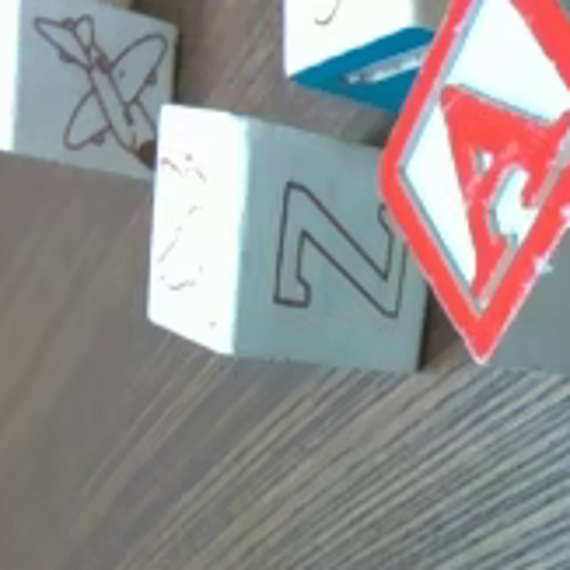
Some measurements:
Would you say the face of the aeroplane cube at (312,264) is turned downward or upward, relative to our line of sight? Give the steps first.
Normal (right, down, forward): (0.38, 0.20, -0.90)
Result: Downward
